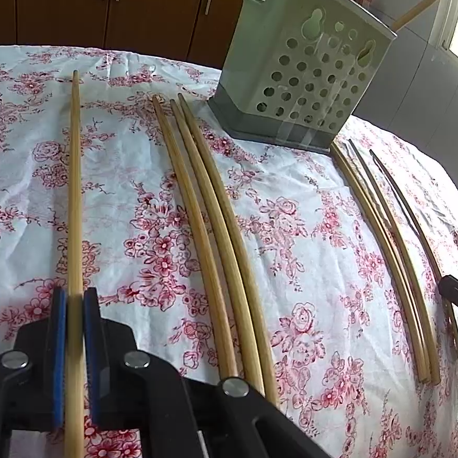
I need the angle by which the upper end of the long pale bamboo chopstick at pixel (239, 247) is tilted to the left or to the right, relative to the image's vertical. Left by 17 degrees
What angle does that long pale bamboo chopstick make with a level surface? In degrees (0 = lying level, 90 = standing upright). 0 degrees
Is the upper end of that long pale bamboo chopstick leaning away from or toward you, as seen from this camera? Away
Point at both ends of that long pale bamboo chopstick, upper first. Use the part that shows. (179, 95) and (272, 406)
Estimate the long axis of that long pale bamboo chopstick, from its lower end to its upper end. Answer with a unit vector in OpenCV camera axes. (-0.27, -0.81, 0.53)
